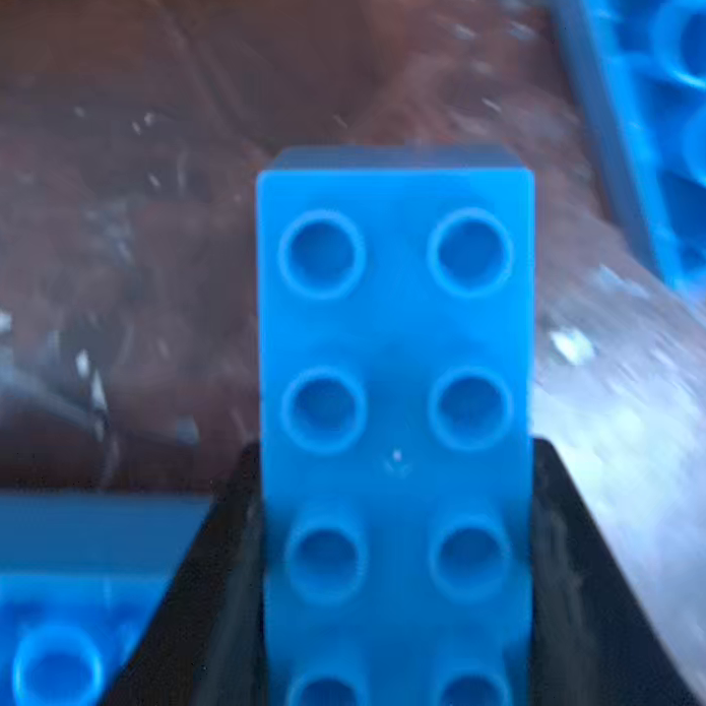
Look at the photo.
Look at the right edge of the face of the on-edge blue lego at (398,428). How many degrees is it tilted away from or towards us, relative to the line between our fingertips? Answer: 0°
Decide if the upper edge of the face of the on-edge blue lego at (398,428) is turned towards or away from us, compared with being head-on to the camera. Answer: towards
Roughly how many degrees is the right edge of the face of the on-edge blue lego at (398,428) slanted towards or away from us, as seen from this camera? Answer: 0°
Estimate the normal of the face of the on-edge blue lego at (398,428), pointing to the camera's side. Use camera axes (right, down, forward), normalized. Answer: [-0.06, 0.37, -0.93]
